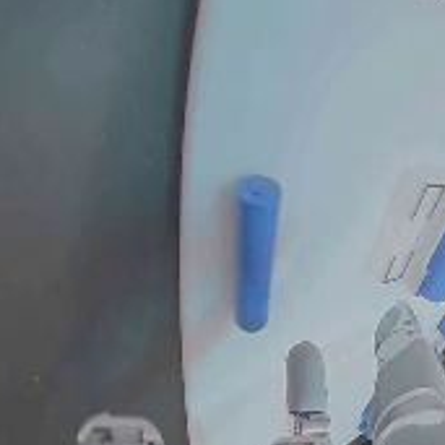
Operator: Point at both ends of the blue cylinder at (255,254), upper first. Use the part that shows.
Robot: (261,176) and (251,331)
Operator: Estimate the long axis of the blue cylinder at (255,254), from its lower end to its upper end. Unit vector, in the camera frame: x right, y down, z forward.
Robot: [-0.01, -0.84, -0.55]
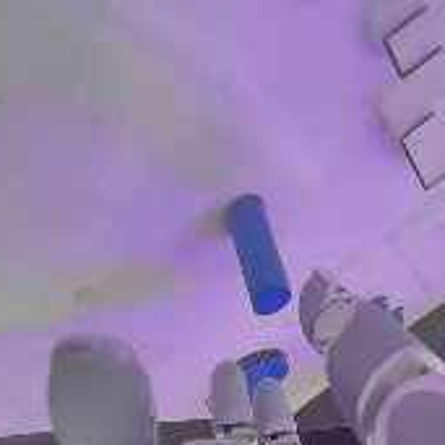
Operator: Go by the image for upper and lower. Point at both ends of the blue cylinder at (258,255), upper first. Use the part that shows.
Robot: (240,197) and (277,310)
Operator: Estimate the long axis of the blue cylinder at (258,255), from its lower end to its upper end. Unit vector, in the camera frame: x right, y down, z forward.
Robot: [-0.24, -0.66, 0.71]
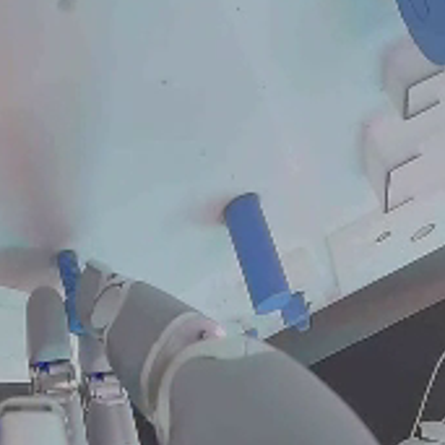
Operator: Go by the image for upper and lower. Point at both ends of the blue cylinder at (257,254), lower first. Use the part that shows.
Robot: (274,311) and (238,197)
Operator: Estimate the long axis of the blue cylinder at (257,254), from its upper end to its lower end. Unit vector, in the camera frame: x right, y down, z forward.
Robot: [0.29, 0.78, -0.55]
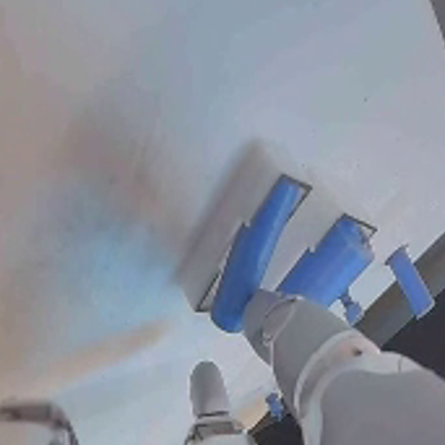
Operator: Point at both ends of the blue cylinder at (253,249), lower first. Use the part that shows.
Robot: (215,322) and (293,177)
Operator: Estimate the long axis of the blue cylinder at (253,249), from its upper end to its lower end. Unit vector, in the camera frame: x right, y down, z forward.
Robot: [-0.47, 0.80, 0.38]
